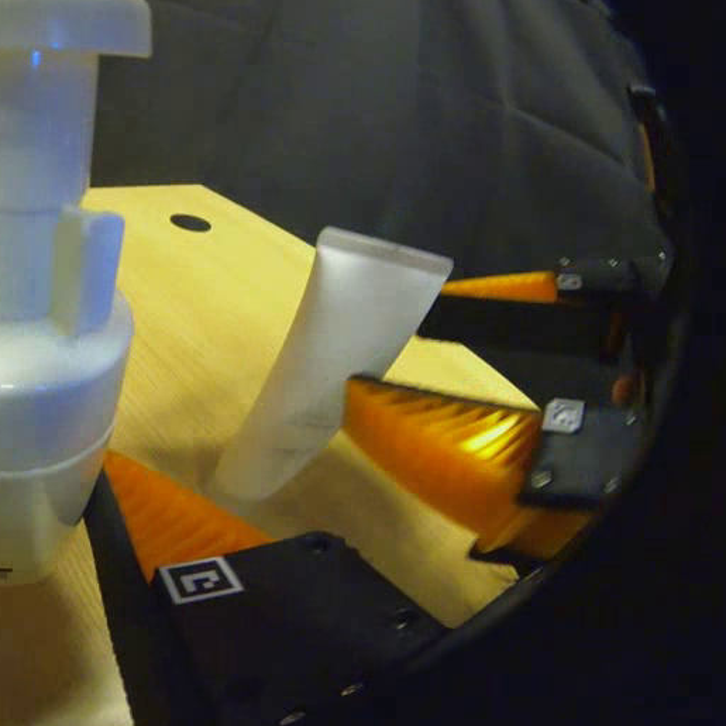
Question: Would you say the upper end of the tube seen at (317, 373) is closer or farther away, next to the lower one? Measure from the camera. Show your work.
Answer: Ends: upper (384, 231); lower (223, 503)
Axis, lower to upper (right, down, forward): x=0.43, y=-0.76, z=-0.48
Result: Closer.

